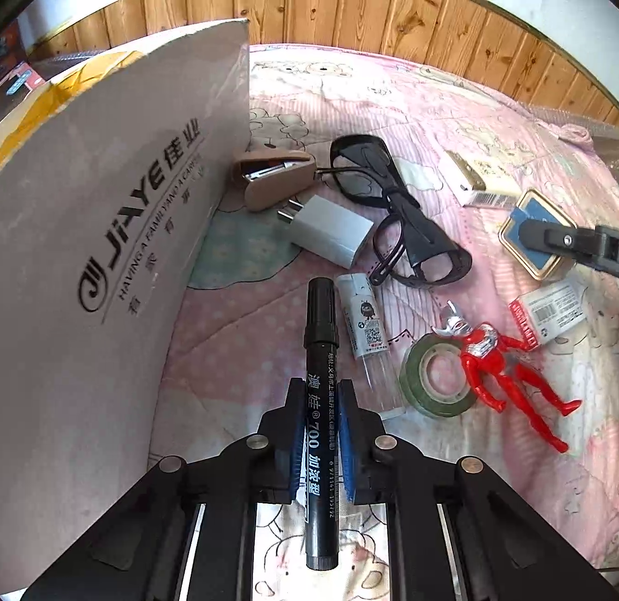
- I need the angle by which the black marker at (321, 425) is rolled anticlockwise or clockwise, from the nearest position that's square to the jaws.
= 1 degree anticlockwise
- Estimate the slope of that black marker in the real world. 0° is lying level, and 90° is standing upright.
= 2 degrees
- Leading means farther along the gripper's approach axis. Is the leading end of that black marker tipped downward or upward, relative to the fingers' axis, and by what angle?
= 49 degrees up
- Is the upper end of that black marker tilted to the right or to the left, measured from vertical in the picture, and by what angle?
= 0 degrees
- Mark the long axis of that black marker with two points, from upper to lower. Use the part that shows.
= (320, 277) and (323, 570)
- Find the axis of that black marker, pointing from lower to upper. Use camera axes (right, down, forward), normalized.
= x=0.01, y=-0.88, z=0.47
